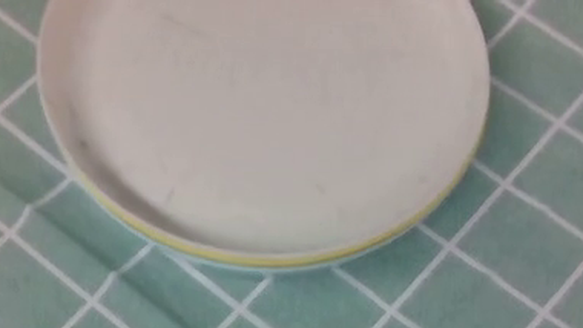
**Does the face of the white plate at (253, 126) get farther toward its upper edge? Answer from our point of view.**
Yes

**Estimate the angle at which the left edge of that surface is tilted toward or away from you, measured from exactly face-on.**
Toward me by 2°

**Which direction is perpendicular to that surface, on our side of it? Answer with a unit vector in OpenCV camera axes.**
(0.06, -0.58, -0.81)

